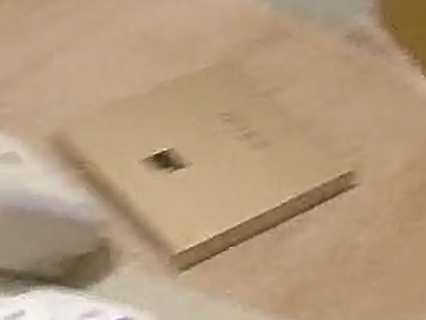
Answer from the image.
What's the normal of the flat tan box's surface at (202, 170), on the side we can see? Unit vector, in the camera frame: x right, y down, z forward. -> x=0.08, y=-0.76, z=-0.64
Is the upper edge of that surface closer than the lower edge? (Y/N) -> N
